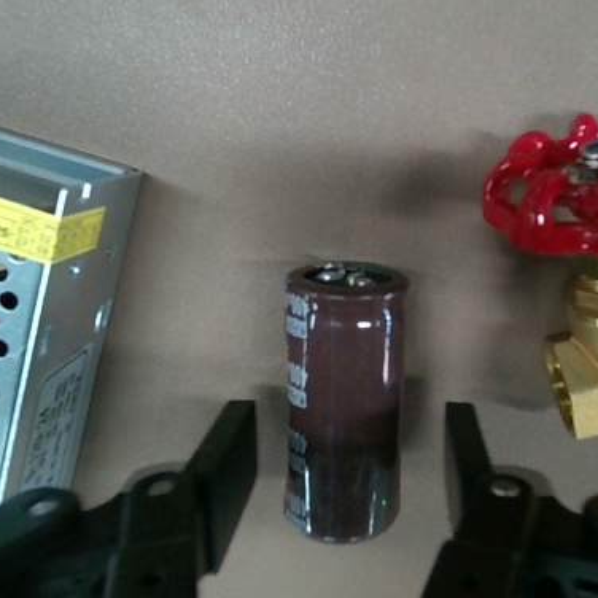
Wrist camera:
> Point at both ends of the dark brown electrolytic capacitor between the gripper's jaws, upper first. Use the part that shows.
(348, 263) and (339, 541)
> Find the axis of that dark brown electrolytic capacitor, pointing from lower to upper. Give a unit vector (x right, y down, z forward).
(0.01, -0.96, -0.29)
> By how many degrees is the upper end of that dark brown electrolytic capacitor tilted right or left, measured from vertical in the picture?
2 degrees right
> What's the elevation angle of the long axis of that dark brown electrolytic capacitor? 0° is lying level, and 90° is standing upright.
1 degree
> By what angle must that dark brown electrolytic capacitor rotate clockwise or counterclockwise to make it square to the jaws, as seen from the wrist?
turn it 4 degrees counterclockwise
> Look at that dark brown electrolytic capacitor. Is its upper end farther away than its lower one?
no
